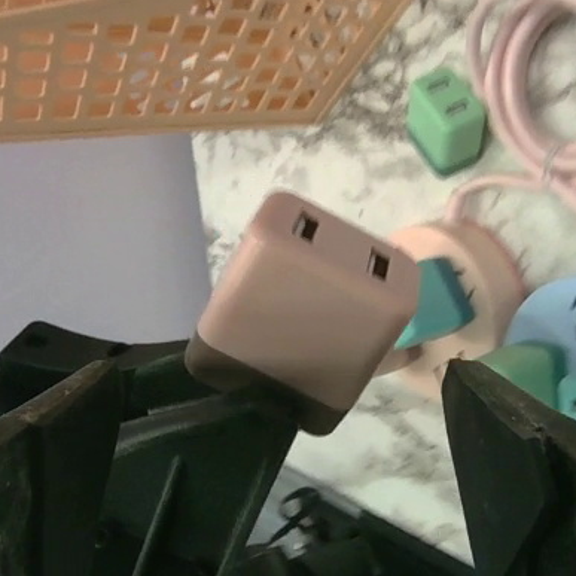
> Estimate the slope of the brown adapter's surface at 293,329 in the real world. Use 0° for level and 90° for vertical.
47 degrees
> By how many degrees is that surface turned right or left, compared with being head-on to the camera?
left by 11 degrees
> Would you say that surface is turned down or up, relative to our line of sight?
down
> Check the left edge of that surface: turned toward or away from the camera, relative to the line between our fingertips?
away from the camera
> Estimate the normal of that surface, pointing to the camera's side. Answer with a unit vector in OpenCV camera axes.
[-0.18, 0.45, -0.87]
